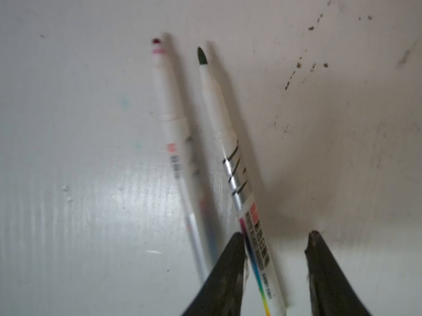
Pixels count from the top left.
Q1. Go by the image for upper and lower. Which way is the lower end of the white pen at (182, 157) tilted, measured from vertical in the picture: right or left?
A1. Right.

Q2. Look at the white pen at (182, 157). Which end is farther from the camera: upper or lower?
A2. The lower end.

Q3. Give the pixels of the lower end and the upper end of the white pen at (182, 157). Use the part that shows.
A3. (212, 277) and (153, 38)

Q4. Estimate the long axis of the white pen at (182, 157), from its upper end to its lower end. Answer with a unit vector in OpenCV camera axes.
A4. x=0.23, y=0.94, z=0.25

